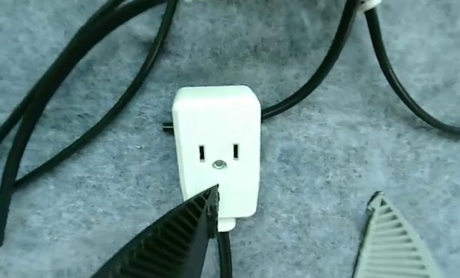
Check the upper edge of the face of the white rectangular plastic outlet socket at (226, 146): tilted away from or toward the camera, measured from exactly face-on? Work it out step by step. Normal (right, down, forward): (-0.01, 0.41, -0.91)
Result: toward
